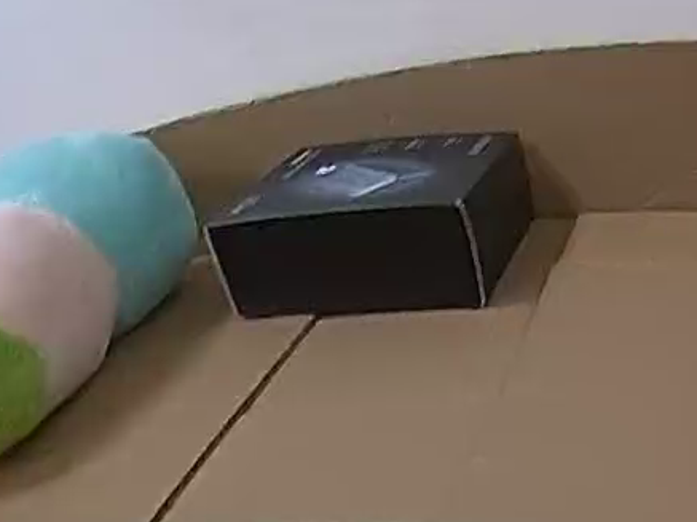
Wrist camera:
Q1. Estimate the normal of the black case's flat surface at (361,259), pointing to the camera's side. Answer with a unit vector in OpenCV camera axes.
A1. (-0.34, 0.36, -0.87)

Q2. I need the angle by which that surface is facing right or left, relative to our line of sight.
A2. left by 21 degrees

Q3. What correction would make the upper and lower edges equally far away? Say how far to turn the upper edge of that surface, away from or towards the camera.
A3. turn it away from the camera by 22 degrees

